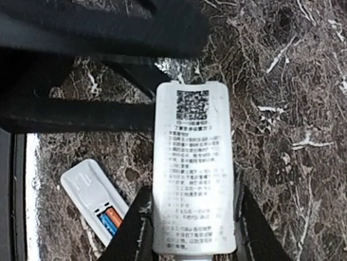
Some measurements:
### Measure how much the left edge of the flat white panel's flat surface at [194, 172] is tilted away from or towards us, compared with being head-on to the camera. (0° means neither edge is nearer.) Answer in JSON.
{"direction": "towards", "degrees": 3}

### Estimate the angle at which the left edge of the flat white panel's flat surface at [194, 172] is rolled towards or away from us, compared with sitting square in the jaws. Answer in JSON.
{"direction": "towards", "degrees": 3}

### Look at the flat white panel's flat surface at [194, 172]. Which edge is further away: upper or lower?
Upper.

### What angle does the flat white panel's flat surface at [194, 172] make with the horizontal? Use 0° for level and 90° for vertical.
12°.

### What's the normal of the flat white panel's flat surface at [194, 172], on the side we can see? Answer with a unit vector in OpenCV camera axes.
[0.00, -0.30, -0.95]

